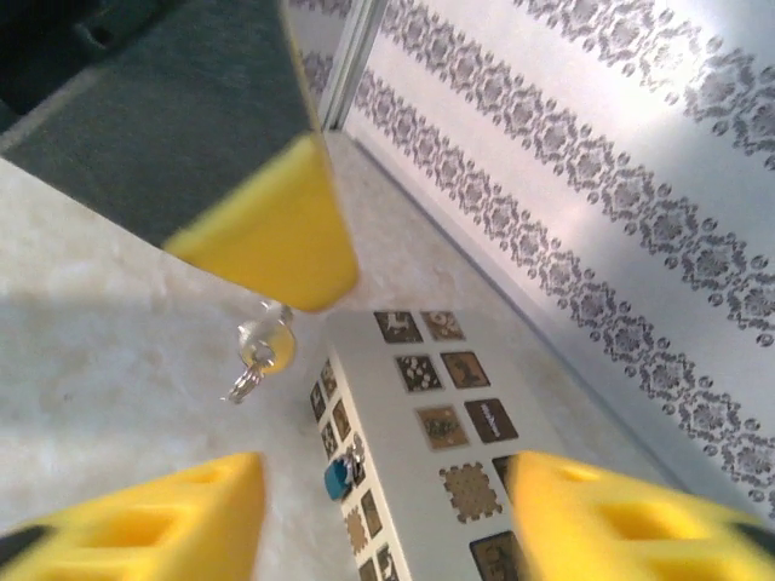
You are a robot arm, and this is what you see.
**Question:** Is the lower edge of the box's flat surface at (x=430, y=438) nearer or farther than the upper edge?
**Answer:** Nearer.

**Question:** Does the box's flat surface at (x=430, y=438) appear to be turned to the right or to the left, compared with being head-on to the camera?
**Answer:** To the right.

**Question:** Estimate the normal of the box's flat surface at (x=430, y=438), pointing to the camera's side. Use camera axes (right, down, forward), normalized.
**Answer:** [0.35, -0.69, -0.63]

